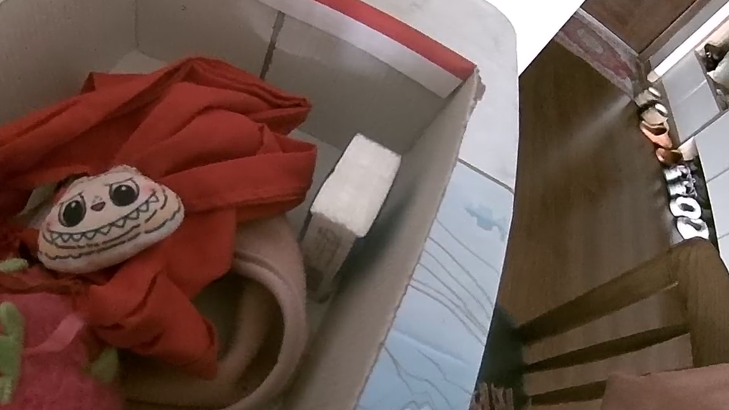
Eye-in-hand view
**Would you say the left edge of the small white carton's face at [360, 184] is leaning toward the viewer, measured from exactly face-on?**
Yes.

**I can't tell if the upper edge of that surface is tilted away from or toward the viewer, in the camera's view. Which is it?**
Away.

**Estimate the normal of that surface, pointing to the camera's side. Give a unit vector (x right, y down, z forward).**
(0.33, -0.49, -0.81)

